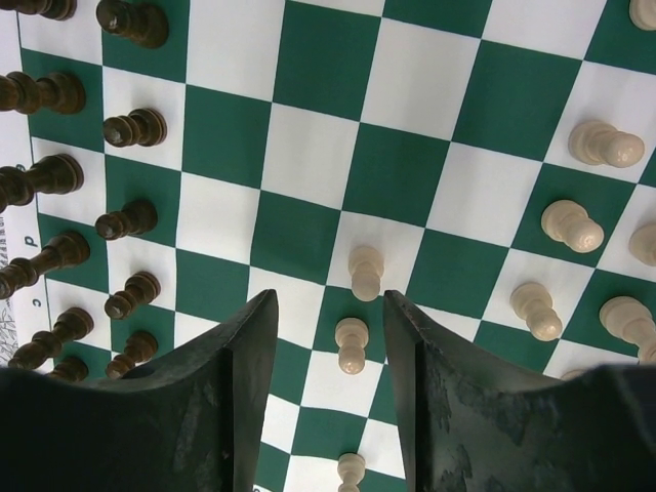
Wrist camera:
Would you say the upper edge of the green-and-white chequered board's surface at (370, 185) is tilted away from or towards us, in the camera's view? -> Towards.
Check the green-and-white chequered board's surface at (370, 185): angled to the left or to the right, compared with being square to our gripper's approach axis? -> Left.
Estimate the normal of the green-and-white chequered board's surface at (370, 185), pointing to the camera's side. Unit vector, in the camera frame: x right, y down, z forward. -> (-0.15, 0.35, -0.92)
